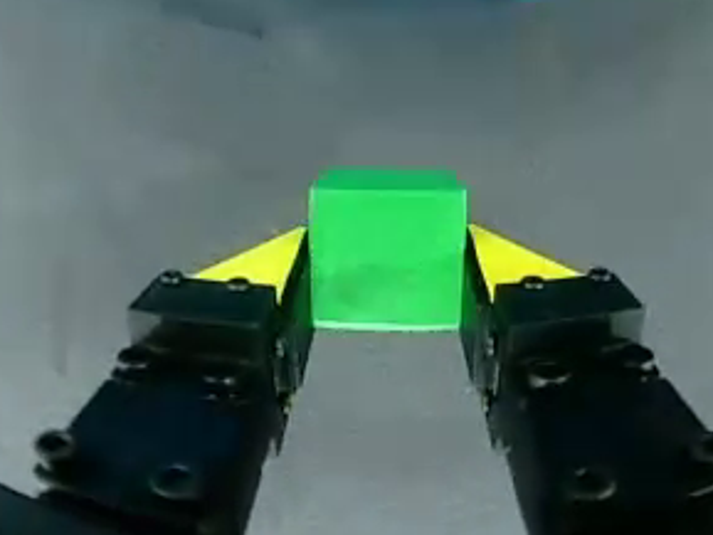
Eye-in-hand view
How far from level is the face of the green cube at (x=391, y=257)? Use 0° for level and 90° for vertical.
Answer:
3 degrees
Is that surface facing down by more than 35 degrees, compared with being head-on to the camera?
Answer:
Nope
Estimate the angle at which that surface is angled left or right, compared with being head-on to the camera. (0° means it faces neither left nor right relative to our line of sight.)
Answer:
4 degrees left
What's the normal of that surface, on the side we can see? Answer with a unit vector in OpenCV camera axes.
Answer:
(-0.12, 0.30, -0.95)
